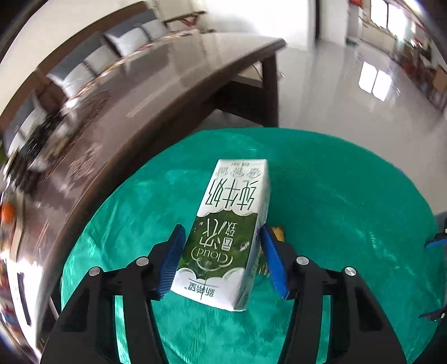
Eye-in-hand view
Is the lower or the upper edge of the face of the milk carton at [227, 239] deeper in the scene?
The upper edge
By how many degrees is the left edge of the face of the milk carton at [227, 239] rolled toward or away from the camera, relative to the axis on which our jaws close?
16° away from the camera
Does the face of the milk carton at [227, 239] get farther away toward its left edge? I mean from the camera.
Yes
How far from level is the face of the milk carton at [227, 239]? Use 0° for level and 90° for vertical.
8°
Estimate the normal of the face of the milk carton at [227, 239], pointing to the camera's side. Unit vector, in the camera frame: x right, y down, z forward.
(-0.26, -0.55, -0.79)
